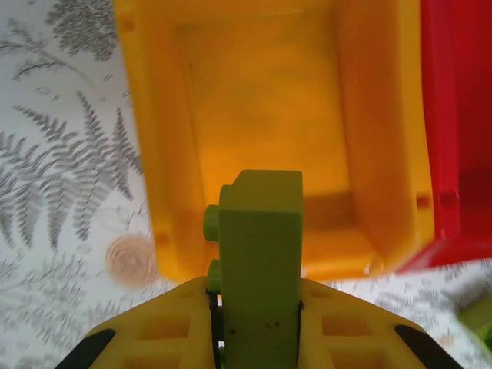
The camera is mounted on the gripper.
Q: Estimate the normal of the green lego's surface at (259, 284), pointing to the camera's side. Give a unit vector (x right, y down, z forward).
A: x=-0.12, y=0.29, z=-0.95
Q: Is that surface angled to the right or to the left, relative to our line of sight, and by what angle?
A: left by 5 degrees
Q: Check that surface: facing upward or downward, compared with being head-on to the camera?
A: down
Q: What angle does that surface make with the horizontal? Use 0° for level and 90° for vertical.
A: 10 degrees
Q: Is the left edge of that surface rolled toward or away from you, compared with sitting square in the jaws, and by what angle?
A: away by 6 degrees
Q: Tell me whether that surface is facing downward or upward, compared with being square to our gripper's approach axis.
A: up
